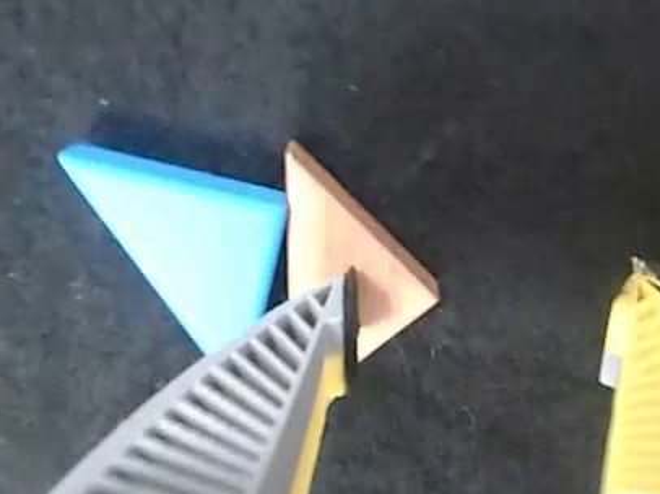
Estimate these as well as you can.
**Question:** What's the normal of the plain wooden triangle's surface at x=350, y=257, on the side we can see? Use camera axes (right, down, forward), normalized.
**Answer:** x=-0.04, y=0.45, z=-0.89

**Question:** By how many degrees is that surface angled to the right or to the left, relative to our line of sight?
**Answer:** 1 deg to the left

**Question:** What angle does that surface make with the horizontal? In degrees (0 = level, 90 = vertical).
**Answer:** 2 deg

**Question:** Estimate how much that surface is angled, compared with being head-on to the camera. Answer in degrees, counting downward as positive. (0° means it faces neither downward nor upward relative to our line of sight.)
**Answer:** 27

